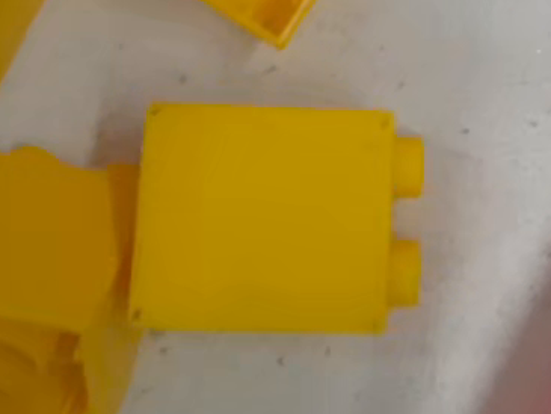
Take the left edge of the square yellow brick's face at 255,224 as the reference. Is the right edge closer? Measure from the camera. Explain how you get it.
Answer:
Normal (right, down, forward): [-0.14, 0.00, -0.99]
Result: yes
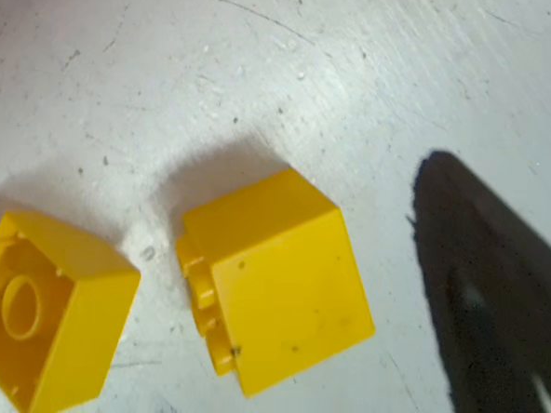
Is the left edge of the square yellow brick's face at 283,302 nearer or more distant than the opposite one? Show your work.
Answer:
Normal (right, down, forward): [0.35, 0.36, -0.86]
Result: nearer
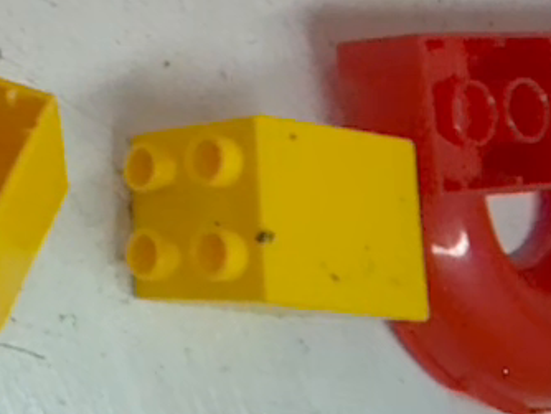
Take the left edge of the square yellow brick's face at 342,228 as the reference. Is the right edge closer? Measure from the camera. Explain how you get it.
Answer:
Normal (right, down, forward): [0.74, -0.07, -0.67]
Result: no
